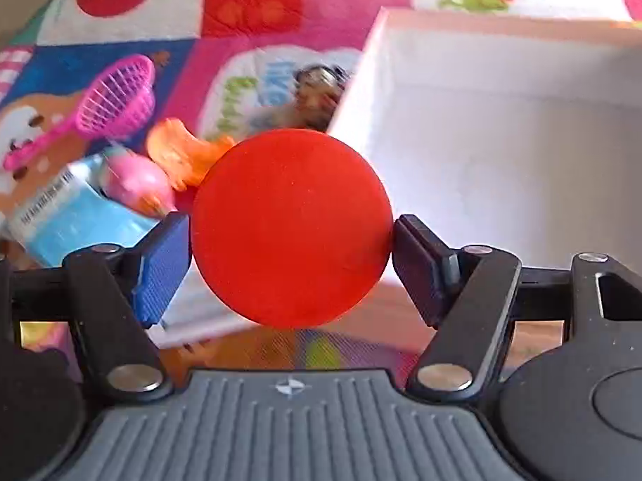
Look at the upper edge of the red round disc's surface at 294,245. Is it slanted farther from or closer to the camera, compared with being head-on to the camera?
Closer
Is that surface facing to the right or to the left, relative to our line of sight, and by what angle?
1 deg right
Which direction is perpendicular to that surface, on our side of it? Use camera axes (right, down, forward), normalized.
[0.07, 0.16, -0.98]
